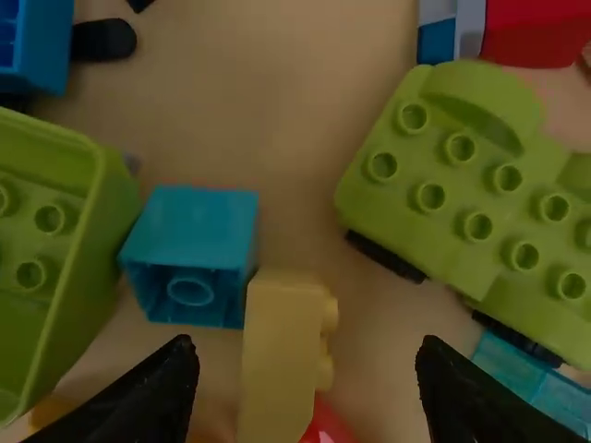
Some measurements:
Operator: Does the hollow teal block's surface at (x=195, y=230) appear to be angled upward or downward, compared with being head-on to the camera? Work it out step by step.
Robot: Normal (right, down, forward): x=-0.02, y=-0.59, z=-0.81
Result: Upward
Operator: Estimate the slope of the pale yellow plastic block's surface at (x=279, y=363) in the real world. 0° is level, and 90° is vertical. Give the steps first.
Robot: Normal (right, down, forward): x=-0.02, y=0.02, z=-1.00
Up: x=-0.01, y=-0.02, z=-1.00
Result: 2 degrees
